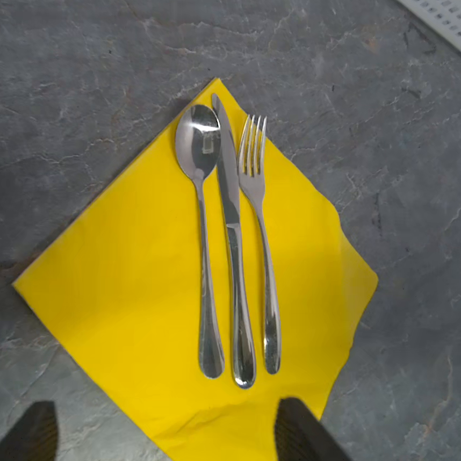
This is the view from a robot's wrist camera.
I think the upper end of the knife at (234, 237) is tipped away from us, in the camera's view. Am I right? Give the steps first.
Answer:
Ends: upper (222, 92); lower (246, 388)
Axis, lower to upper (right, down, forward): x=-0.08, y=-0.99, z=0.14
Result: yep
